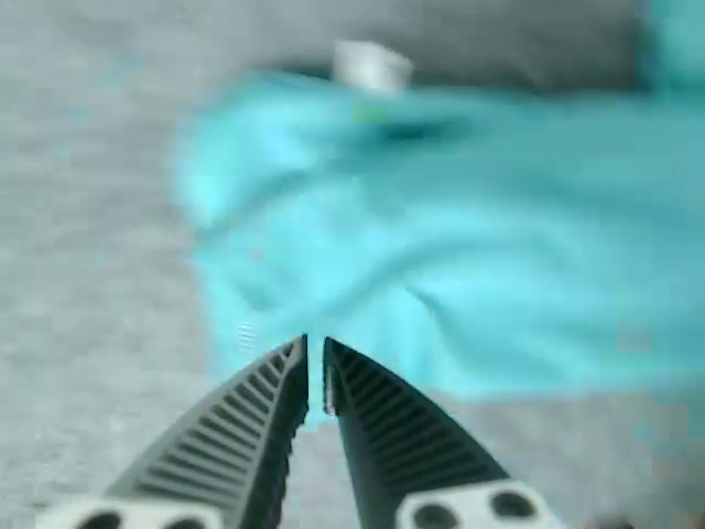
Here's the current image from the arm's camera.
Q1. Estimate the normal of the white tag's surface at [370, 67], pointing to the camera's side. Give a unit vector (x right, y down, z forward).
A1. x=-0.03, y=0.32, z=-0.95

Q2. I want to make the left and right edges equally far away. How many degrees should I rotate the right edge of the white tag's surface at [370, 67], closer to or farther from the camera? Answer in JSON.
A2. {"turn": "none", "degrees": 0}

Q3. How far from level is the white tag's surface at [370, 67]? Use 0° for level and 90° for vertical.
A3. 1°

